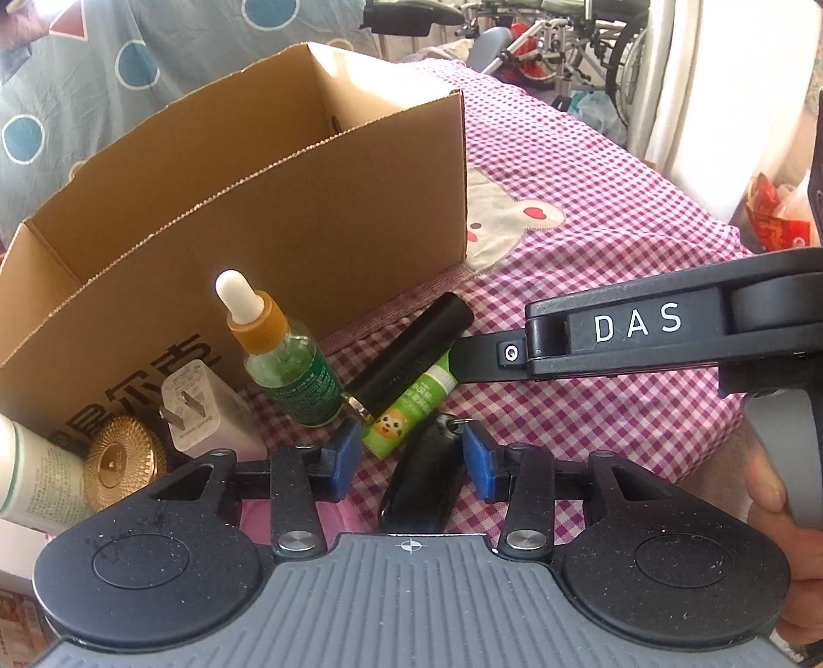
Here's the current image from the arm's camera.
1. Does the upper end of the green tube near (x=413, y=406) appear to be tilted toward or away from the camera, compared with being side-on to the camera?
Away
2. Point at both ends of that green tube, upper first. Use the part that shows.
(x=457, y=361) and (x=370, y=450)
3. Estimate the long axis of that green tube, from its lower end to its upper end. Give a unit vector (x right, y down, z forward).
x=0.68, y=-0.64, z=0.36
